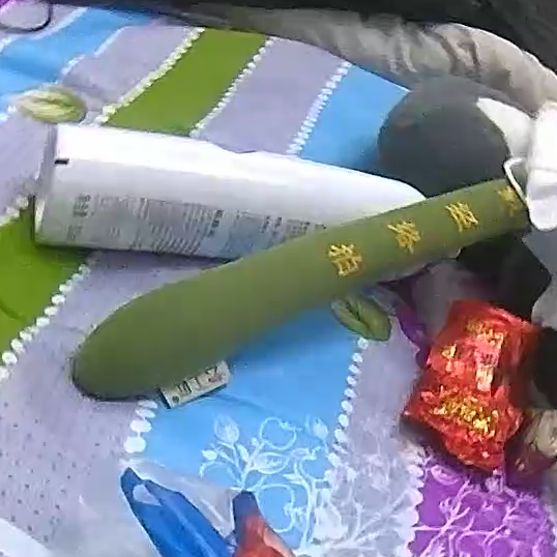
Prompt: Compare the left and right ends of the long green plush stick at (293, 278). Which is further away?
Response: right

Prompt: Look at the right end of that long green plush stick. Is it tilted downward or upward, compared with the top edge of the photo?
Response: up

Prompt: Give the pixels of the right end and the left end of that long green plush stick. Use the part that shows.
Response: (520, 195) and (76, 384)

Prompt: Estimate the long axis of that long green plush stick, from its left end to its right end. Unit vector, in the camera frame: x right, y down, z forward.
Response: (0.81, -0.35, 0.48)

